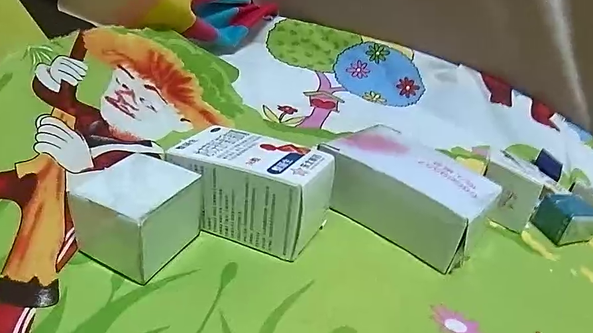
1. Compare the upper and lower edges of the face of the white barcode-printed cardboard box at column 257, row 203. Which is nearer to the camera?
Upper
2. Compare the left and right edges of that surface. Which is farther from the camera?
Left
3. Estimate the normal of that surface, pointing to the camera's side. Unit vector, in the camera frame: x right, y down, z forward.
(-0.35, 0.35, -0.87)
